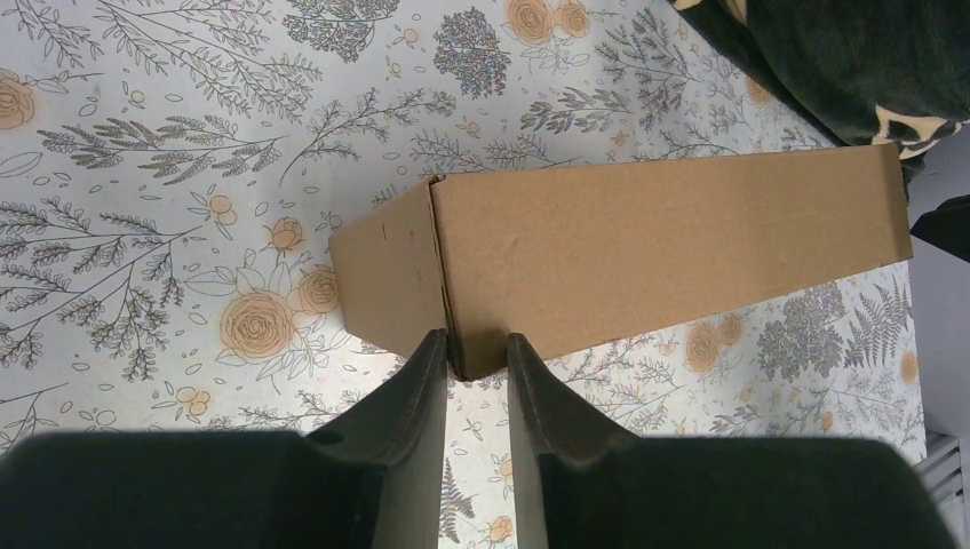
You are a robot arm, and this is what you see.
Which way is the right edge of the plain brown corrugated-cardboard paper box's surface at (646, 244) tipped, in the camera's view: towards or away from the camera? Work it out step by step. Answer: Normal (right, down, forward): x=0.42, y=-0.02, z=-0.91
Result: away from the camera
